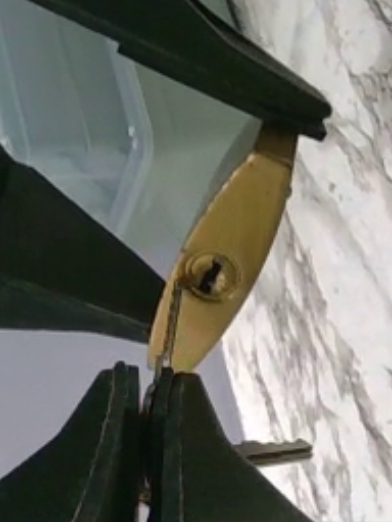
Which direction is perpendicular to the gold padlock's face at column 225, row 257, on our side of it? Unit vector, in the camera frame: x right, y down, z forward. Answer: (-0.04, 0.47, -0.88)
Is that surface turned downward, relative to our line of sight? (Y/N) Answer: Y
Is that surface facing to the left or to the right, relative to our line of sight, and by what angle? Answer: Left by 1 degree.
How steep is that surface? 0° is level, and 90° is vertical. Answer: 66 degrees.
